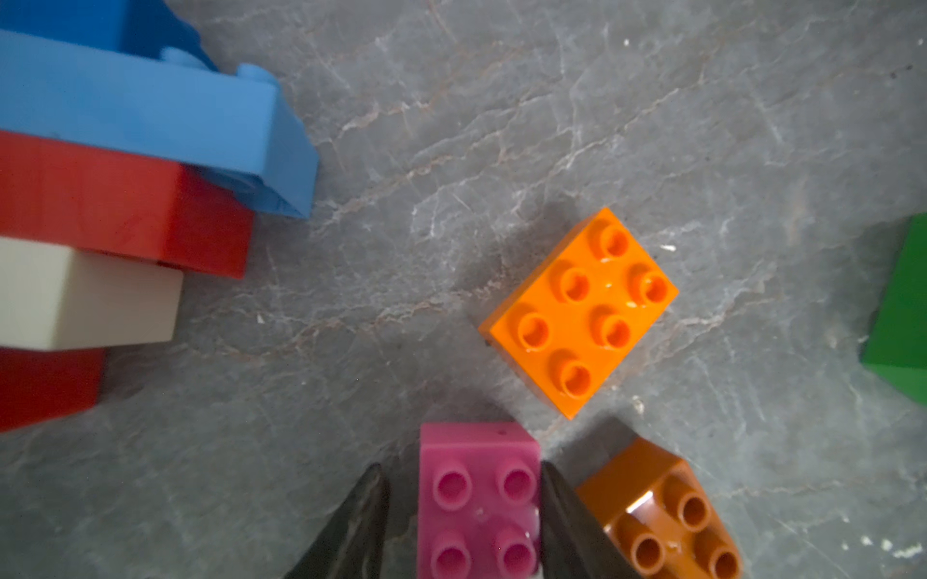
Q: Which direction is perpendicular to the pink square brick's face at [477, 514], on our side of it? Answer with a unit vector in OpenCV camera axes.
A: x=0.11, y=-0.08, z=-0.99
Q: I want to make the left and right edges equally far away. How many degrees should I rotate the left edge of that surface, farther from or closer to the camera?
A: Turn it 10° farther from the camera
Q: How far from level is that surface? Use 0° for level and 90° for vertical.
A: 2°
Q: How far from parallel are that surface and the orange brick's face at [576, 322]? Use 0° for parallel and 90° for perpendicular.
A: 1°
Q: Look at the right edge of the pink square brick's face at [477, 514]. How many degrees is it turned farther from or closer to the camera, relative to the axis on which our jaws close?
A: 6° farther
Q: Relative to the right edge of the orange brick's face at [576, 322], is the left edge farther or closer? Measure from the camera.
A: Closer
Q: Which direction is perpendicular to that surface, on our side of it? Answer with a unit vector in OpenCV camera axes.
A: x=0.13, y=-0.07, z=-0.99
